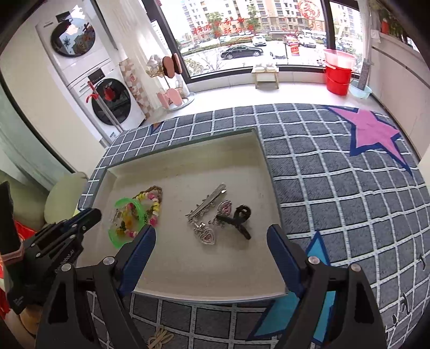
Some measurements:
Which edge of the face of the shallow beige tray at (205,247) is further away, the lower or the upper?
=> the upper edge
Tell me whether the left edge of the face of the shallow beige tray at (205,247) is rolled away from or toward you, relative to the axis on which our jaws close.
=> away from me
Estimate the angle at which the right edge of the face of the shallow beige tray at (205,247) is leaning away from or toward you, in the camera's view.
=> toward me by 18°
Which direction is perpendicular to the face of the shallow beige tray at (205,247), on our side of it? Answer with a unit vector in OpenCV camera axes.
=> [-0.25, -0.60, -0.76]
